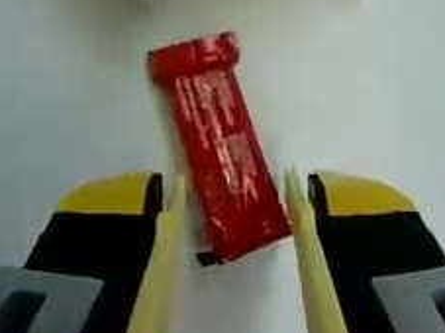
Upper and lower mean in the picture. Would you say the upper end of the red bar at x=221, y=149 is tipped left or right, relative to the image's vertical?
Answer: left
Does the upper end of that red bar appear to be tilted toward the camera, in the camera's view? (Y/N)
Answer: N
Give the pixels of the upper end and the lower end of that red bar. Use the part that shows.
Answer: x=189, y=40 and x=255, y=255
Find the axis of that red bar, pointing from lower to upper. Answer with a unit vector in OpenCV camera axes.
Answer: x=-0.28, y=-0.95, z=0.11
